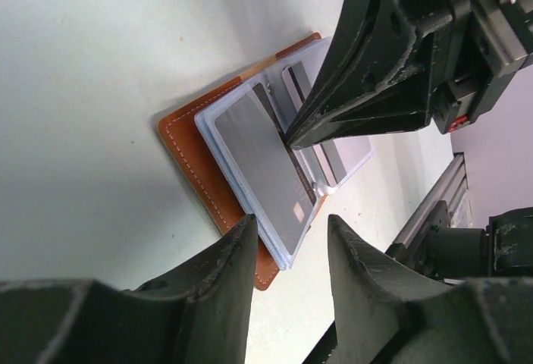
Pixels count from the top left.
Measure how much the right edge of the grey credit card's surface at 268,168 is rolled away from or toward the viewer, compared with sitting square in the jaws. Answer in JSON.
{"direction": "away", "degrees": 57}

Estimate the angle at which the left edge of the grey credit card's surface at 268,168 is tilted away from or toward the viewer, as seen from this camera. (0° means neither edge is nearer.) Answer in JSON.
{"direction": "toward", "degrees": 54}

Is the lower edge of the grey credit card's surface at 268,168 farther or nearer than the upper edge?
Nearer

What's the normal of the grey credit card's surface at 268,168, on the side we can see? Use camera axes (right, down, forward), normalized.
(0.79, -0.15, -0.59)

